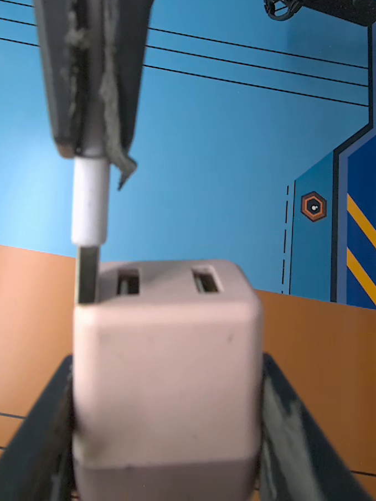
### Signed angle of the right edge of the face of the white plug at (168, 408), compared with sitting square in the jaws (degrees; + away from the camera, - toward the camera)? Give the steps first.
Normal (right, down, forward): [0.12, 0.27, -0.96]
Line between the fingertips: [1.00, -0.01, 0.04]
Result: 4

